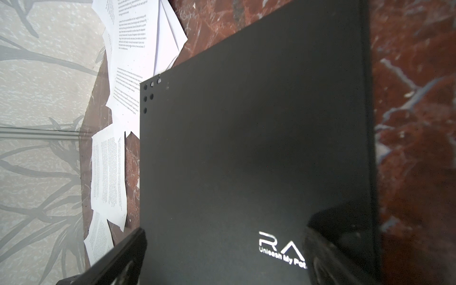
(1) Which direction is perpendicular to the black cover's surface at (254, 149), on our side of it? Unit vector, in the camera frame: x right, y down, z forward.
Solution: [-0.61, -0.03, -0.79]
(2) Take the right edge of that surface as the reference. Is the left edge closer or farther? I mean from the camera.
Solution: Farther
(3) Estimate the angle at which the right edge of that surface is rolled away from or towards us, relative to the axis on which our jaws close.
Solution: Towards us by 40 deg
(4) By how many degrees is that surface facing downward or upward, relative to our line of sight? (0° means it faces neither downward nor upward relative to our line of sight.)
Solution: 0 deg
